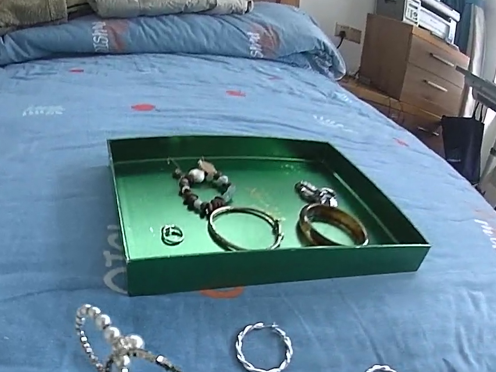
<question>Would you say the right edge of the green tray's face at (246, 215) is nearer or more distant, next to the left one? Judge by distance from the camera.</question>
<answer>more distant</answer>
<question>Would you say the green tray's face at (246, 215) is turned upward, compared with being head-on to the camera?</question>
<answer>yes</answer>
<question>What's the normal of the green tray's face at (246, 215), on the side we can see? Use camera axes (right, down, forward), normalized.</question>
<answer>x=0.17, y=-0.86, z=-0.48</answer>
